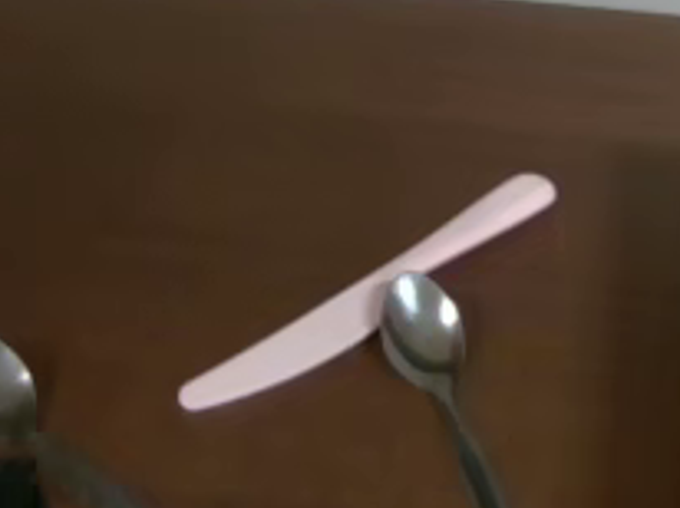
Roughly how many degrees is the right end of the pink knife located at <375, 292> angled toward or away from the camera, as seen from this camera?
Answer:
33° away
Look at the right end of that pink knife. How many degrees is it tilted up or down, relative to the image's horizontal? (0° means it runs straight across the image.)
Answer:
34° up
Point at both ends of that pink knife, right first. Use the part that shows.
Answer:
<546, 175> and <190, 418>
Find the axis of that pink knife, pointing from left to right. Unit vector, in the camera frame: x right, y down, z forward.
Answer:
[0.72, -0.46, 0.52]
